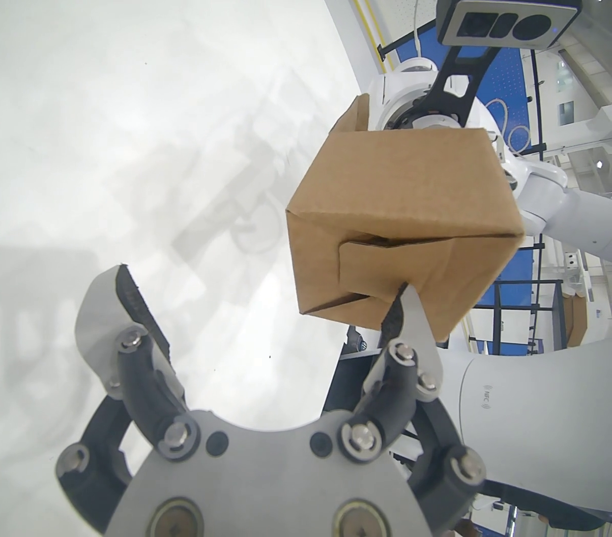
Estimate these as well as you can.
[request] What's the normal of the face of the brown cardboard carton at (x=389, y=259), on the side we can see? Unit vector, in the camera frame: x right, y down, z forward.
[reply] x=-0.26, y=0.75, z=-0.60
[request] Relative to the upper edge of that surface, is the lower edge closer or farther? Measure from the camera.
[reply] farther
